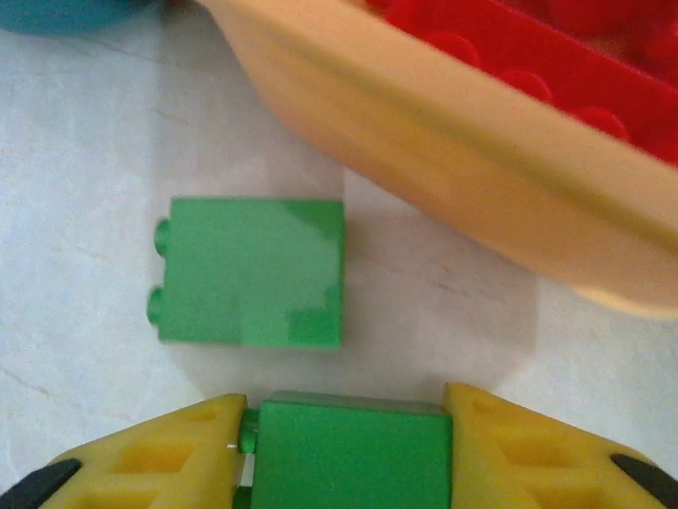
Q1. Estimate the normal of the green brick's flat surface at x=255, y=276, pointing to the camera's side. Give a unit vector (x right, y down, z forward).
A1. [-0.04, -0.18, -0.98]

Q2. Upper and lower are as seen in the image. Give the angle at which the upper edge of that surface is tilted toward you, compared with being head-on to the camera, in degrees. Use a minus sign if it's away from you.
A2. -8

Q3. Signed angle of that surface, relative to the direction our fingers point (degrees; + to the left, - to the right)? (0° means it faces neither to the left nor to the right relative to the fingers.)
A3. 3

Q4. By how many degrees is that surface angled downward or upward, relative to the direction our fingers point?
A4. Up by 36 degrees.

